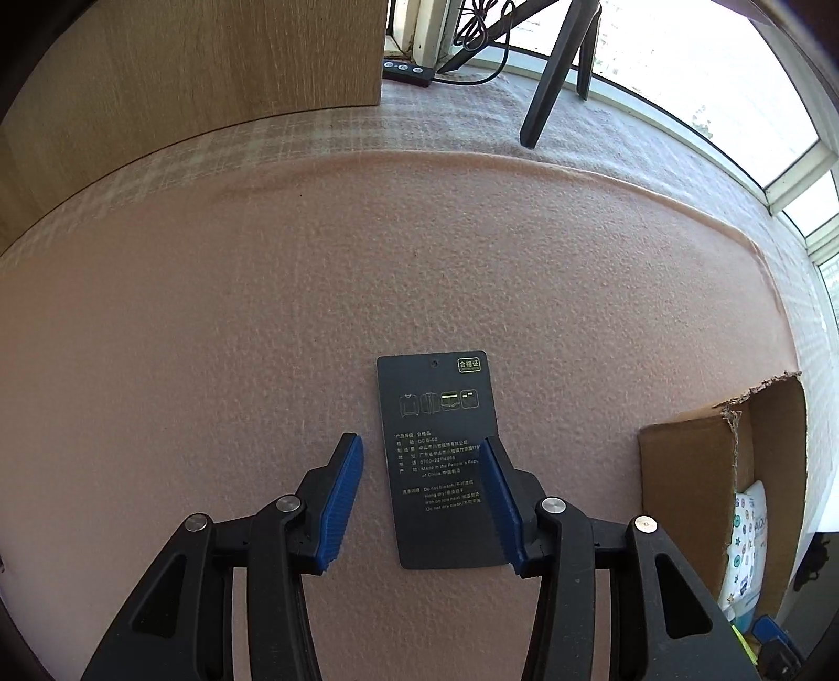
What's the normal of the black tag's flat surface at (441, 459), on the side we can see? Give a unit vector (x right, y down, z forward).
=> (0.11, -0.32, -0.94)
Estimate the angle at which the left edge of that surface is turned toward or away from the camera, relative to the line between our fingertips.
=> 6 degrees toward the camera
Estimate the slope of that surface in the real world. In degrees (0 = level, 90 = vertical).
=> 1 degree
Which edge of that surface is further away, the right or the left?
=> the right edge
